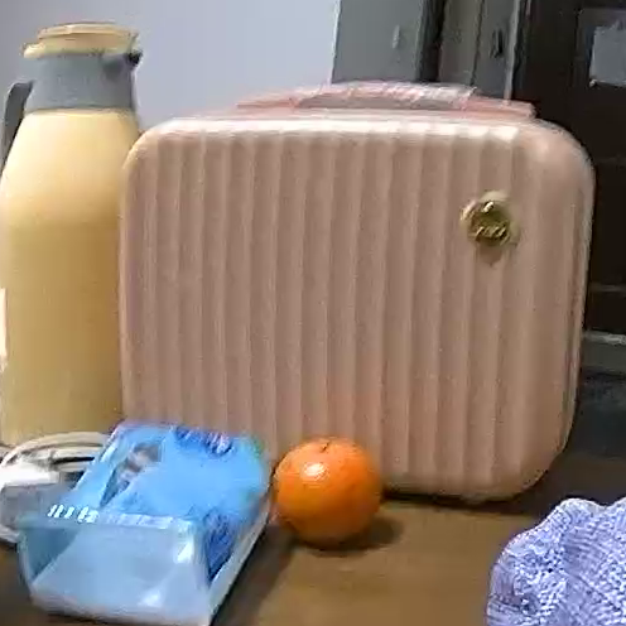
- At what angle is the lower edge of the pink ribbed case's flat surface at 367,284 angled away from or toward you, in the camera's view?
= away by 8°
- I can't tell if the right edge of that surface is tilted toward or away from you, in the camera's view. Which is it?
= toward
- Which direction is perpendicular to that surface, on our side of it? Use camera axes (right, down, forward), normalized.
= (-0.36, 0.16, -0.92)
